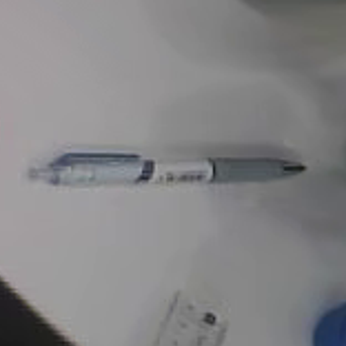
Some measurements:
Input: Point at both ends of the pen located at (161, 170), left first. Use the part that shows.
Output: (29, 169) and (305, 171)
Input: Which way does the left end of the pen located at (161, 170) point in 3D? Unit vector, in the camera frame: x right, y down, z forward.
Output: [-0.84, 0.02, -0.54]
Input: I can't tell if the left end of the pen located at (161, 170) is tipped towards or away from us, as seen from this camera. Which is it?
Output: towards us
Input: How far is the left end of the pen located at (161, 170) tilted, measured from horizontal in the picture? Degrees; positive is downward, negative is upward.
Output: 0
